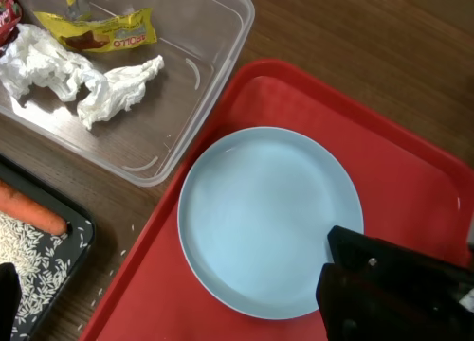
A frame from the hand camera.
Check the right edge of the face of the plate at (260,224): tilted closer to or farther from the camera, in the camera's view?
Farther from the camera
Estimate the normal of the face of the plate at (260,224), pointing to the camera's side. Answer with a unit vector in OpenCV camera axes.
[0.27, -0.20, -0.94]
